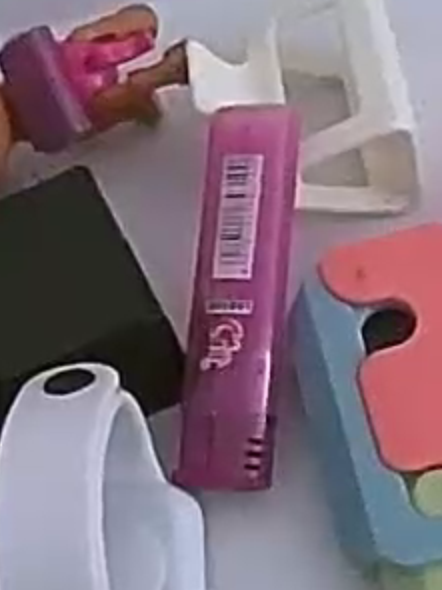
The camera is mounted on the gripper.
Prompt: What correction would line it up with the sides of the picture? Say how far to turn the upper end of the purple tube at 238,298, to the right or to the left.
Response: Turn it left by 6°

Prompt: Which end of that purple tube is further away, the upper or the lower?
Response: Upper

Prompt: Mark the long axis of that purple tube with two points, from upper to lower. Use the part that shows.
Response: 259,104 and 218,493

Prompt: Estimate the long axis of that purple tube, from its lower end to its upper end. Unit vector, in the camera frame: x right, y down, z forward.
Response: [0.10, -0.97, 0.21]

